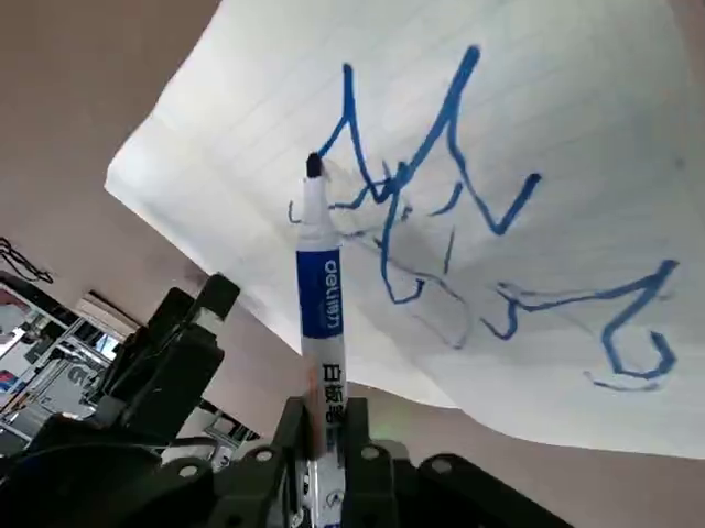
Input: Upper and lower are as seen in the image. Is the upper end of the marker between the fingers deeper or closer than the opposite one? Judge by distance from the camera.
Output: Closer
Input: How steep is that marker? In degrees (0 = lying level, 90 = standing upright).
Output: 42°
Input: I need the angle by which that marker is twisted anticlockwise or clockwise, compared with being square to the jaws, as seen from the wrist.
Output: 2° anticlockwise
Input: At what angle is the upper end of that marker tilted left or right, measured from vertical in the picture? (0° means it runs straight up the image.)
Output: 3° left
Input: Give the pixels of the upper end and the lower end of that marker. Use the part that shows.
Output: [312, 153] and [332, 526]
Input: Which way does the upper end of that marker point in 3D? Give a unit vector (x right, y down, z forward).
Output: (-0.04, -1.00, -0.08)
